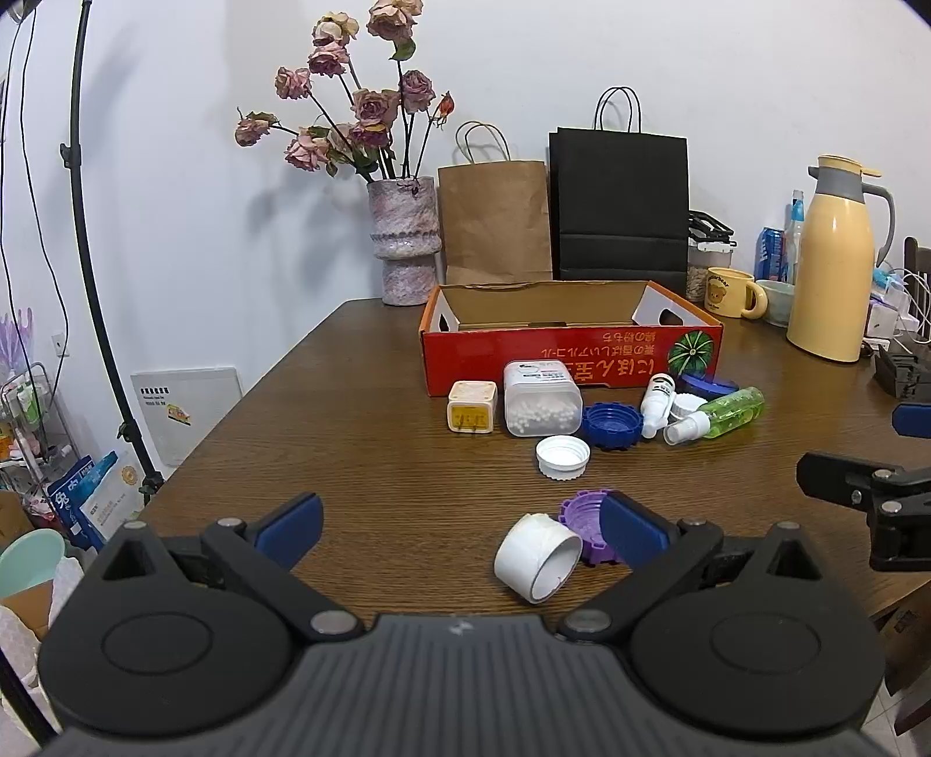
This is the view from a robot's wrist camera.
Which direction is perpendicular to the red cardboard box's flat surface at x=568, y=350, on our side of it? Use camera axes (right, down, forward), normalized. (0.00, 0.45, -0.89)
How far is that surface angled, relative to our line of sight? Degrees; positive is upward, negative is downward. -23
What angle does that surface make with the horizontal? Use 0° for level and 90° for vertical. 88°.
